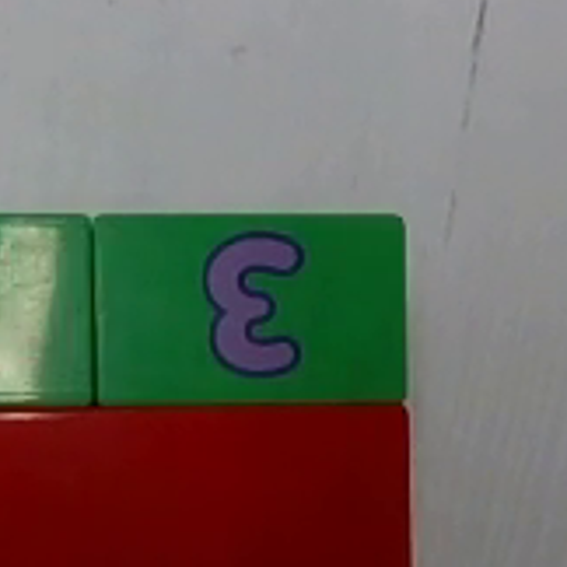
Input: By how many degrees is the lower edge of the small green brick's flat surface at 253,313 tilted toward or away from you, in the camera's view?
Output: Toward me by 8°
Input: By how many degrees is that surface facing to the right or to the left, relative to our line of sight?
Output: To the right by 11°
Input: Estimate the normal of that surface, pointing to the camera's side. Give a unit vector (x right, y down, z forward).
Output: [0.21, -0.15, -0.97]
